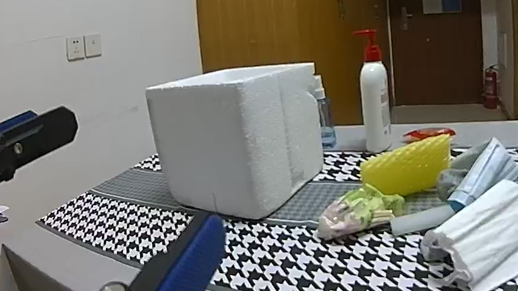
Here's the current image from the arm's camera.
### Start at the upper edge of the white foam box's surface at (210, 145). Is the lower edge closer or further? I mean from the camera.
further

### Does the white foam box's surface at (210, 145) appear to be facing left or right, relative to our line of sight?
left

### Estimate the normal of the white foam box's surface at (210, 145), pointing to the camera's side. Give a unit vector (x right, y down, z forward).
[-0.56, 0.31, -0.77]

